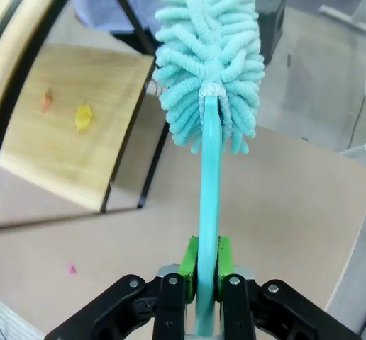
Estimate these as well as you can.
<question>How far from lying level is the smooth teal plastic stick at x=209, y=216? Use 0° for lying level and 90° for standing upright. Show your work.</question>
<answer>Ends: lower x=202, y=336; upper x=213, y=96
Axis, upper to lower (right, down, forward): [-0.05, 0.99, -0.10]
Up: [-0.14, -0.09, -0.99]
Result: 1 degree</answer>
